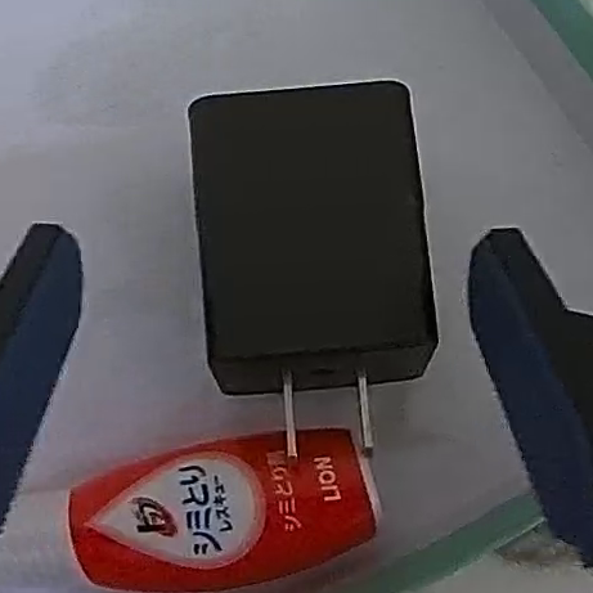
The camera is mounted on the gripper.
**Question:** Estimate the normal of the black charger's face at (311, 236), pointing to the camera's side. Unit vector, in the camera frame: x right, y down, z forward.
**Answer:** (-0.02, -0.27, -0.96)

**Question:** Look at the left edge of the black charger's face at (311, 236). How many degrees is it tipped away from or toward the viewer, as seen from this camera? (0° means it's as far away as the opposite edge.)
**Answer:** 0 degrees

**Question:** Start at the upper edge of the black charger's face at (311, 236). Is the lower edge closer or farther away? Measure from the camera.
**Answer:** closer

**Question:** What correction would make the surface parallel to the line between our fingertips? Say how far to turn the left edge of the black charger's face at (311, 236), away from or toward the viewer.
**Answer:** turn it toward the viewer by 3 degrees

